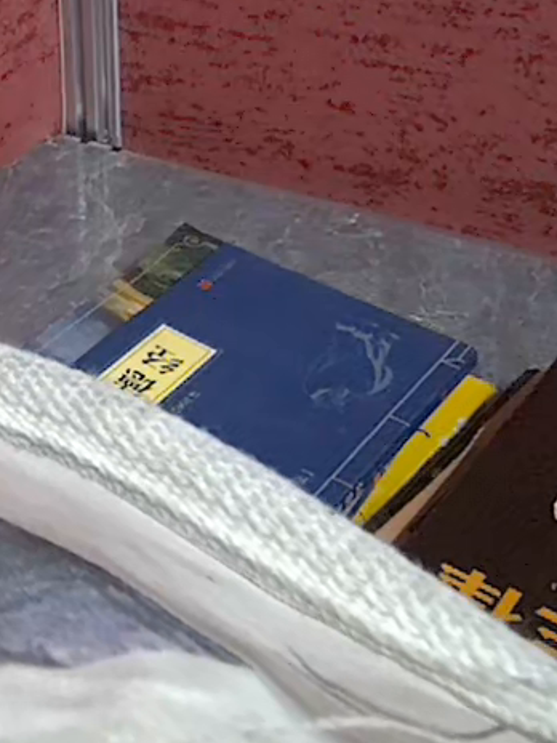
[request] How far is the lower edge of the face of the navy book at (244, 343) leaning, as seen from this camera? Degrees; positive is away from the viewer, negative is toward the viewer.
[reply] -54
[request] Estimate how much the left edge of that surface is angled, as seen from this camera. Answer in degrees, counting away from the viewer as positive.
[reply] -9
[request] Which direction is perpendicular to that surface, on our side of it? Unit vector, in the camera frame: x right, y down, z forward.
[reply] (0.11, -0.79, -0.60)
